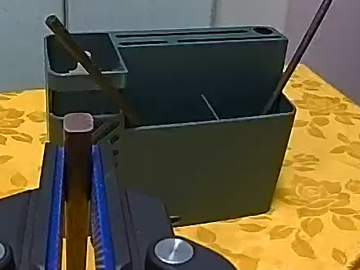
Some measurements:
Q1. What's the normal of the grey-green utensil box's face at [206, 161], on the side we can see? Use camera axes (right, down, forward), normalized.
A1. (0.28, 0.57, -0.78)

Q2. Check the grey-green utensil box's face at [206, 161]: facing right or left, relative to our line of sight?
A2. right

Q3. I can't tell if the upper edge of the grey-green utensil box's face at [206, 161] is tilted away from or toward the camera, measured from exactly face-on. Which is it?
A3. toward

